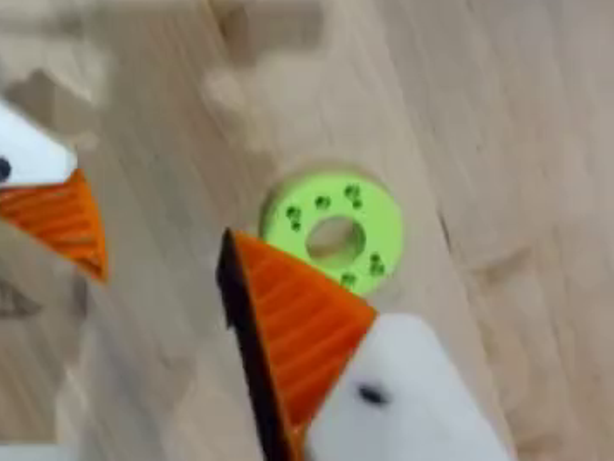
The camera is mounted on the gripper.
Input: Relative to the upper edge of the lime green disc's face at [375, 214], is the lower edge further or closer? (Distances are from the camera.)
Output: further
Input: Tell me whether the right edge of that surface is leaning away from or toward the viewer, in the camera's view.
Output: away
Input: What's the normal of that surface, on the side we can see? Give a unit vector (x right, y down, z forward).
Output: (0.27, 0.29, -0.92)
